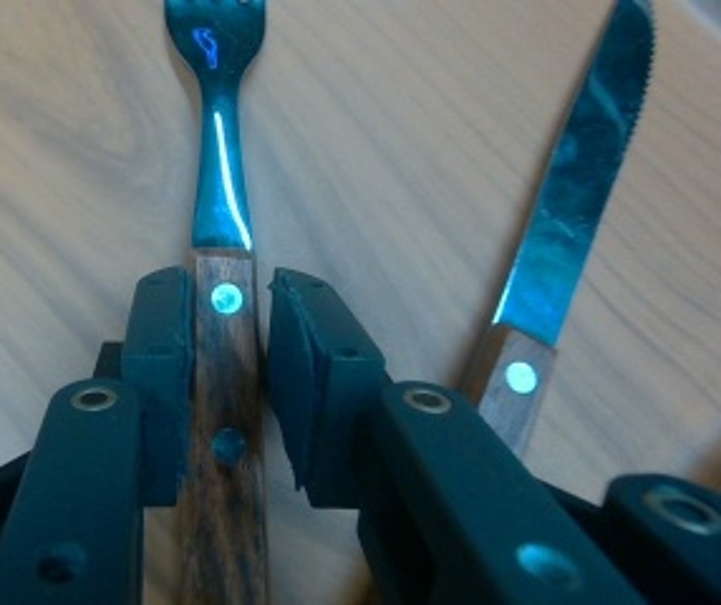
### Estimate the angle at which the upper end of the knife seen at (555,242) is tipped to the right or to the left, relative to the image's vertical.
21 degrees right

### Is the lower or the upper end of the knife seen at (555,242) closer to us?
lower

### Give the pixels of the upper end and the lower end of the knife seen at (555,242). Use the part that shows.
(649,0) and (481,439)

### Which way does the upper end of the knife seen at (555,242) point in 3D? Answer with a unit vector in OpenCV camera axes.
x=0.39, y=-0.81, z=0.44

